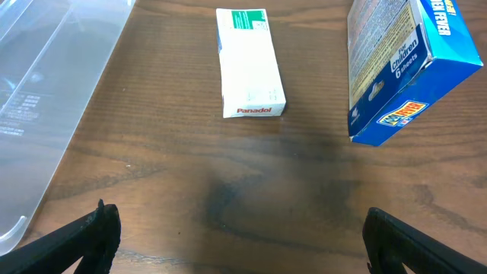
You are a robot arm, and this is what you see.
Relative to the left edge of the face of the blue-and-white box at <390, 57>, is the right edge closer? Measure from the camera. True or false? True
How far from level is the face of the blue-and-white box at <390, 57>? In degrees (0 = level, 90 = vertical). 87°
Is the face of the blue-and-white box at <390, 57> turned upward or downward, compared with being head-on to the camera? Up
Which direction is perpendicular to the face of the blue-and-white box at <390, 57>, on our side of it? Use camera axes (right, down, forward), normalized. (-0.99, -0.16, 0.06)
